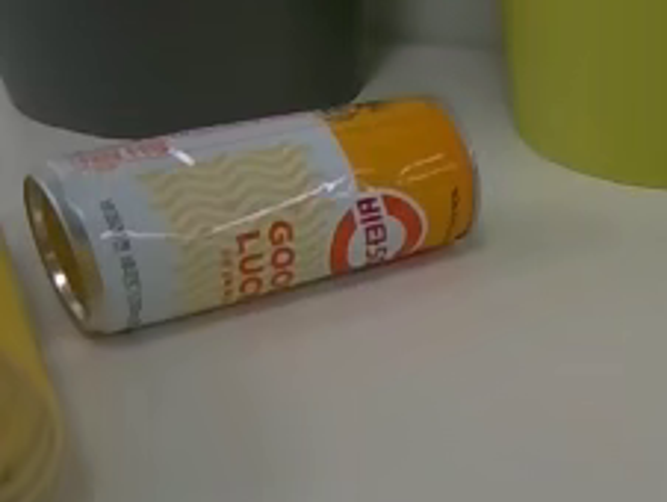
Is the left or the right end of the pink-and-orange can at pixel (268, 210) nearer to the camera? left
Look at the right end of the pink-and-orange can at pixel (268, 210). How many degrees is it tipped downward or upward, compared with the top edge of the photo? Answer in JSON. {"direction": "up", "degrees": 13}
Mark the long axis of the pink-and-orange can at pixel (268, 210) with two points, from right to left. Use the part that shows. (473, 161) and (42, 264)
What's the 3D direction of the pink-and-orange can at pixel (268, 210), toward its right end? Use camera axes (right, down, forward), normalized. [0.90, -0.27, 0.35]
